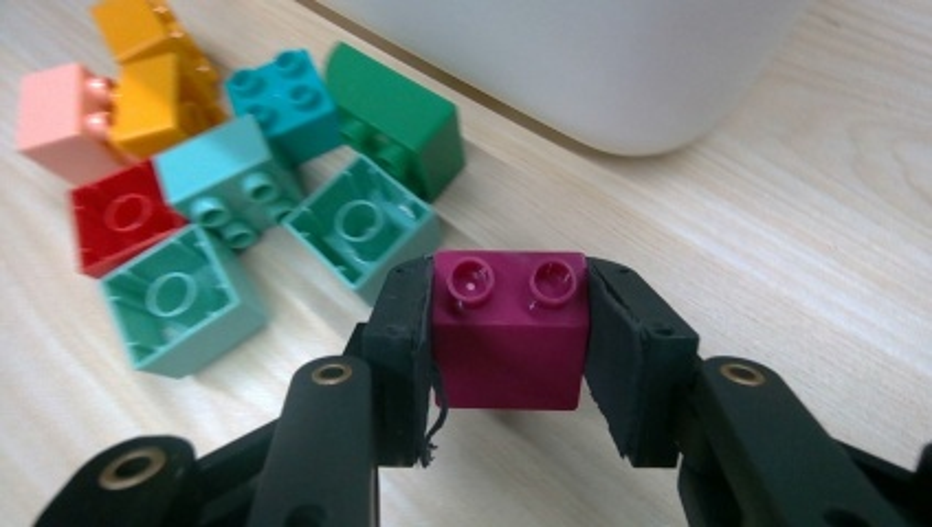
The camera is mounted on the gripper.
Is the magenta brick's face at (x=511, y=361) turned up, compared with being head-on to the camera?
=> no
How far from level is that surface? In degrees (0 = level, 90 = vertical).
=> 52 deg
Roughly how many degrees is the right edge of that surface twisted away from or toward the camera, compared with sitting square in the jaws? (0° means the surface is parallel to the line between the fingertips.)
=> toward by 3 deg
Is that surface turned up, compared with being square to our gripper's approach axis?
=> no
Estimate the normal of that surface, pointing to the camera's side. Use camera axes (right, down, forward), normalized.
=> [-0.05, 0.50, -0.86]
